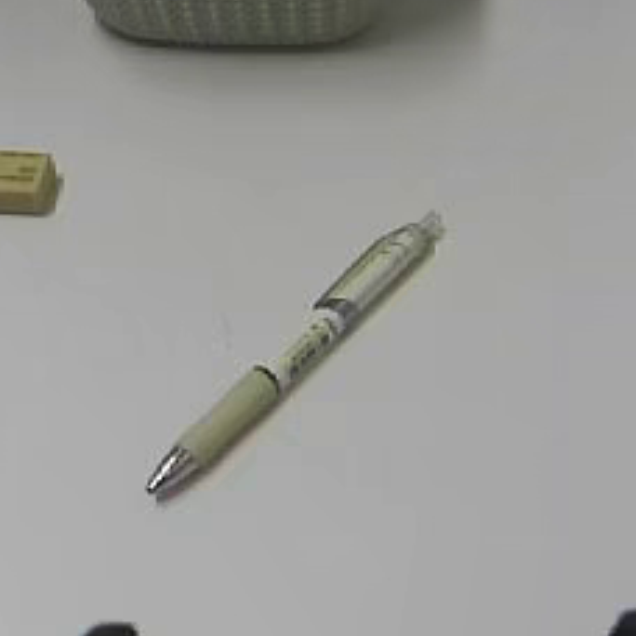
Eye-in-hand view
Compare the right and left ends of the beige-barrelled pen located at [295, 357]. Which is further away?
Right
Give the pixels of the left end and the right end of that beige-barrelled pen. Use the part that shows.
[152, 498] and [438, 217]
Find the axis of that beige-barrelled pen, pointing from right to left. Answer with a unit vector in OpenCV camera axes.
x=-0.61, y=0.60, z=-0.52
